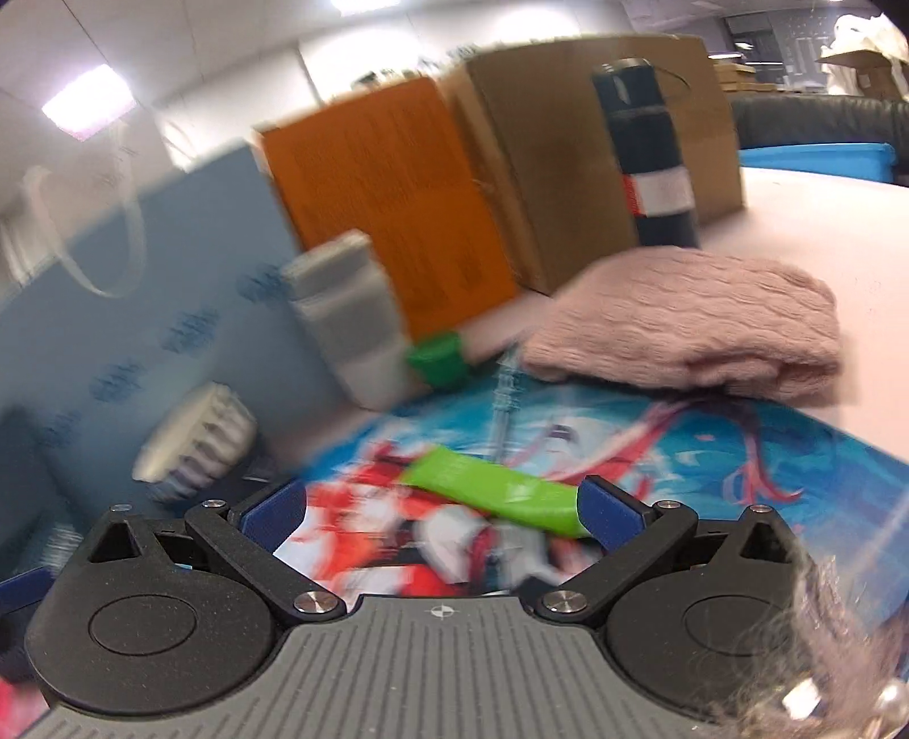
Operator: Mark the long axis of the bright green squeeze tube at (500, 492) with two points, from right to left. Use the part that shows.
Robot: (593, 522) and (407, 459)
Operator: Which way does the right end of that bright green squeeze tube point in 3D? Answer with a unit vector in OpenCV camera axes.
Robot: [0.63, 0.04, -0.77]
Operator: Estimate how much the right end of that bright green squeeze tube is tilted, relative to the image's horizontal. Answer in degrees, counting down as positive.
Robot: 19
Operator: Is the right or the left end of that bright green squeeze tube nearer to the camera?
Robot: the right end
